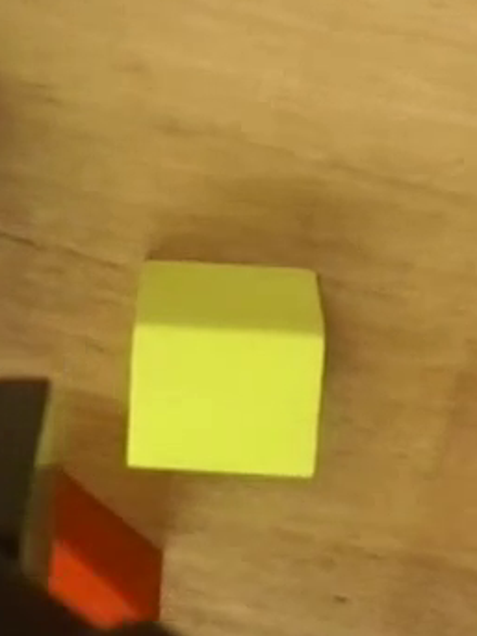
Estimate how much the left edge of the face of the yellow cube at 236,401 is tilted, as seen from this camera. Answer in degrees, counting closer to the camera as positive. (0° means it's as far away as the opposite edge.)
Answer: 0
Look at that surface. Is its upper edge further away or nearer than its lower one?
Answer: Nearer.
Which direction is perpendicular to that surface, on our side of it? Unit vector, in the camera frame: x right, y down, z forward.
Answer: (0.00, 0.32, -0.95)
